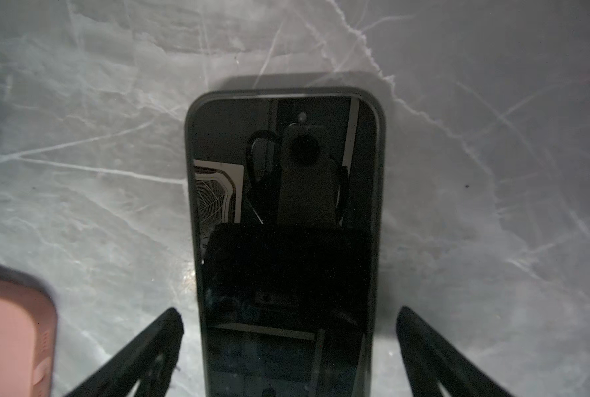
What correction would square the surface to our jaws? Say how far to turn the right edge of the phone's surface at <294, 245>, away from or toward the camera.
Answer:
Turn it 5 degrees away from the camera
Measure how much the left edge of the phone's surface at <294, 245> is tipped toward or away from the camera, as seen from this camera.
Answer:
2 degrees away from the camera
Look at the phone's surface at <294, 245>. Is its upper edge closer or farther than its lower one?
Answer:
Closer
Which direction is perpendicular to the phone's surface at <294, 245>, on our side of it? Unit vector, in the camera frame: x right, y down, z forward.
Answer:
(-0.04, 0.14, -0.99)
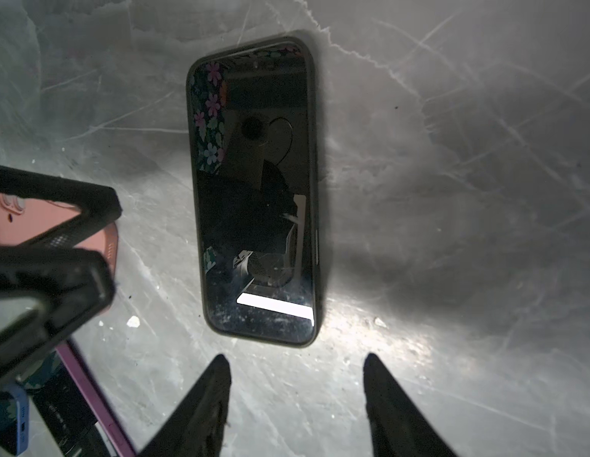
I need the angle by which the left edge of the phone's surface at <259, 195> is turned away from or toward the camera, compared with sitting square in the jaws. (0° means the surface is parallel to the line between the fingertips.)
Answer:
18 degrees away from the camera
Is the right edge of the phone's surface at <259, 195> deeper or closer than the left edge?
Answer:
Closer
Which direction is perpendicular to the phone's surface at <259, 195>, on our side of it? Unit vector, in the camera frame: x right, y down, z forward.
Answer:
(-0.28, 0.13, -0.95)
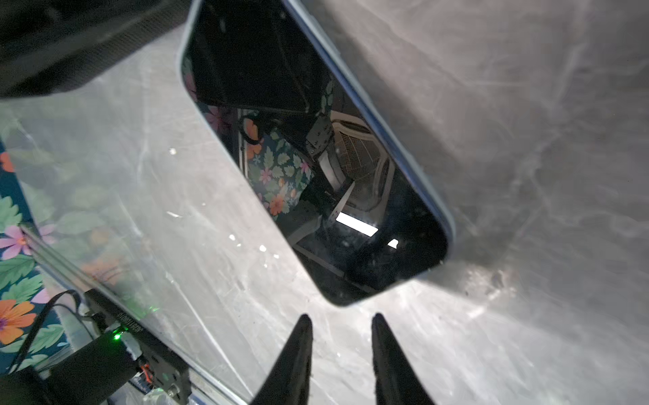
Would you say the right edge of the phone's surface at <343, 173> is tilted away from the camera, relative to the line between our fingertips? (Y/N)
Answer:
N
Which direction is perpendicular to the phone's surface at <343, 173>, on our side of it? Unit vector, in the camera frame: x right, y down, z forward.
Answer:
(-0.42, 0.33, -0.84)
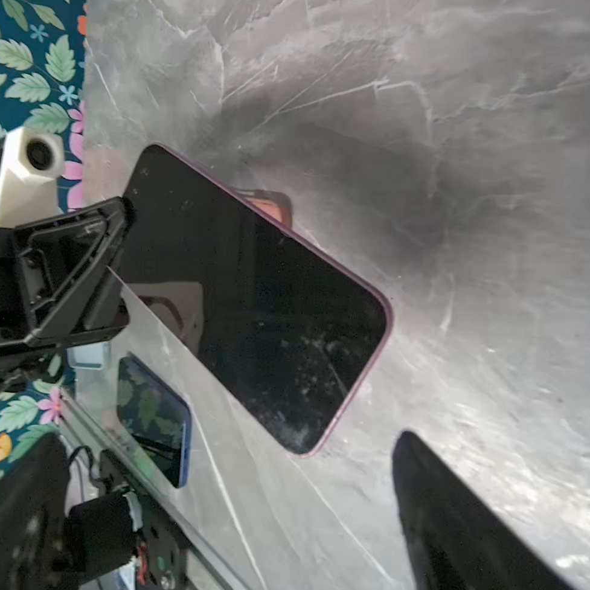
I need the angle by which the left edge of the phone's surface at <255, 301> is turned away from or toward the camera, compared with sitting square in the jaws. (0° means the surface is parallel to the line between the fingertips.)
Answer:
36 degrees away from the camera
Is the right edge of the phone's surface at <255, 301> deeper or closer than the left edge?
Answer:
Closer
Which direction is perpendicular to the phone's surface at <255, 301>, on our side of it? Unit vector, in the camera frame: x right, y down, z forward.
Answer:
(-0.42, 0.06, -0.90)
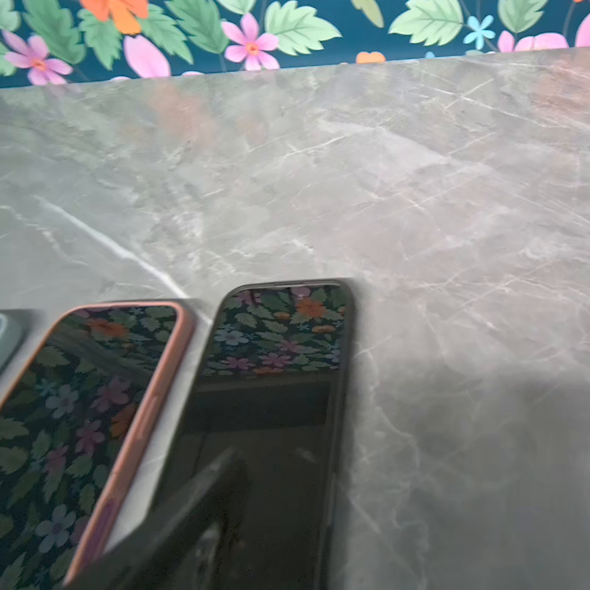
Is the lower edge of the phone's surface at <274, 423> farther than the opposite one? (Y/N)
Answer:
N
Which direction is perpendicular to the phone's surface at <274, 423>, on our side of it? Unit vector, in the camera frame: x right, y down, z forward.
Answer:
(-0.32, -0.53, -0.78)
